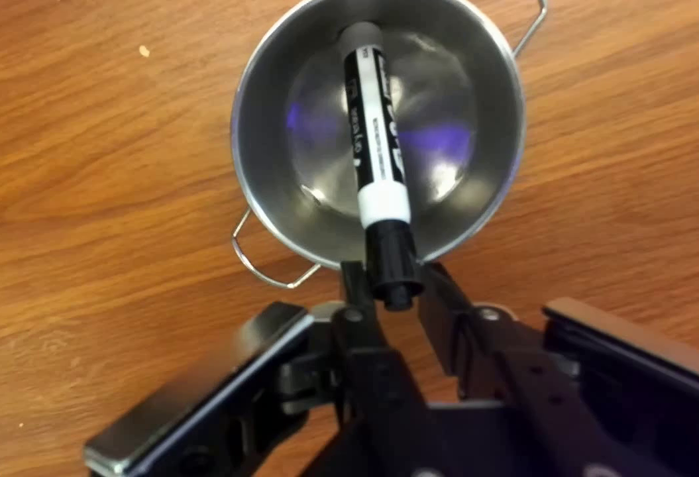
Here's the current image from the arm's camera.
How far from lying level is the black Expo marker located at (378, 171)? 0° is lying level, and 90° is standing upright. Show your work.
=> Ends: upper (360, 22); lower (396, 310)
Axis, lower to upper (right, down, forward): [-0.09, -0.94, 0.33]
Up: [-0.08, 0.22, -0.97]
Result: 31 degrees
